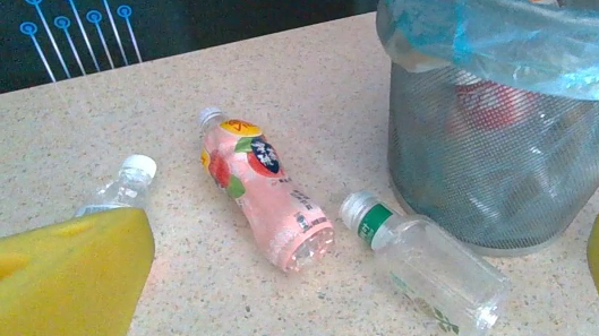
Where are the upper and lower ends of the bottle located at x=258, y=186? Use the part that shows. x=204, y=110 and x=314, y=263
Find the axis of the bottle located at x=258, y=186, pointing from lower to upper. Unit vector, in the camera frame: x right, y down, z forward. (-0.56, -0.67, 0.49)
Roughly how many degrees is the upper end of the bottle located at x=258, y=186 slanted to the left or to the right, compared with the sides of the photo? Left by 36°.
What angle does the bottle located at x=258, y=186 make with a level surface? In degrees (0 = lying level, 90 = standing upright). 4°.
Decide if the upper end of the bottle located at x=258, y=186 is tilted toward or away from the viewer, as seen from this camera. Away.
